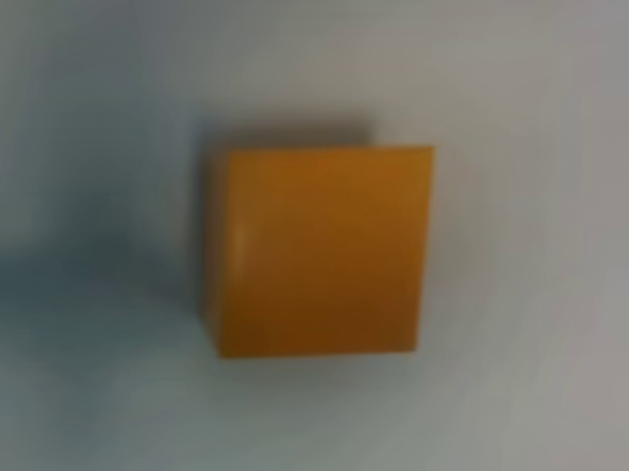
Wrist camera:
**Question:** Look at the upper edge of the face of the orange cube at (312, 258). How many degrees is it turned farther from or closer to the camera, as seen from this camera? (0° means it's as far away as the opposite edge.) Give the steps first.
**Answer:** Normal (right, down, forward): (0.21, 0.10, -0.97)
Result: Closer to the camera by 7 deg.

